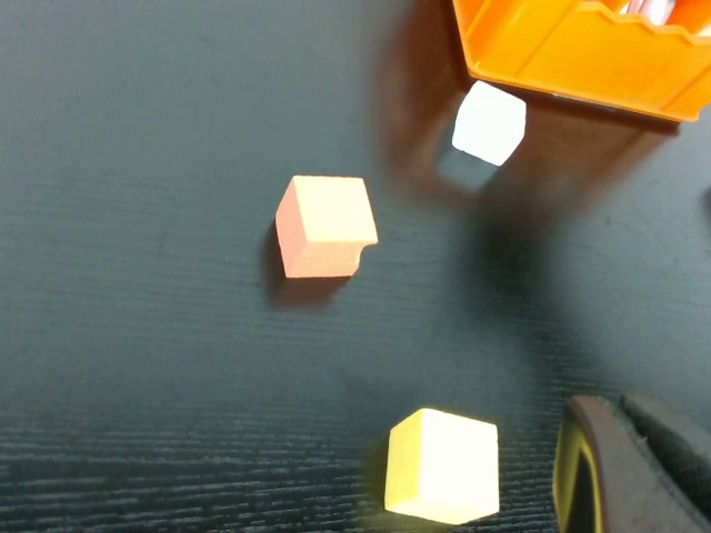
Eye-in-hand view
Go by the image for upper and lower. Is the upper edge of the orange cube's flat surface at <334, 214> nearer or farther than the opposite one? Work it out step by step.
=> Normal (right, down, forward): [0.35, -0.49, -0.80]
Result: Farther
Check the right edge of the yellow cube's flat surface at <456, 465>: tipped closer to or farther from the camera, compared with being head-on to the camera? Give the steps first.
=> Normal (right, down, forward): [0.35, -0.49, -0.80]
Result: Farther from the camera
